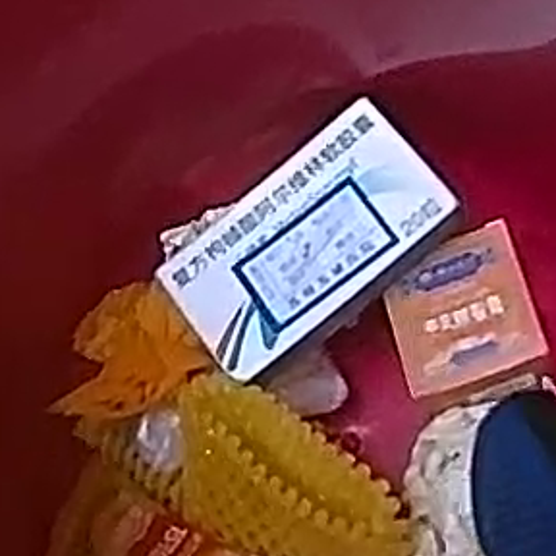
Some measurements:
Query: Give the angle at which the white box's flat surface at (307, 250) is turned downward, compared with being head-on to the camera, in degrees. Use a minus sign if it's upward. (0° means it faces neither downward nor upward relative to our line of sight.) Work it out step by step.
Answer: Normal (right, down, forward): [-0.28, -0.23, -0.93]
Result: -15
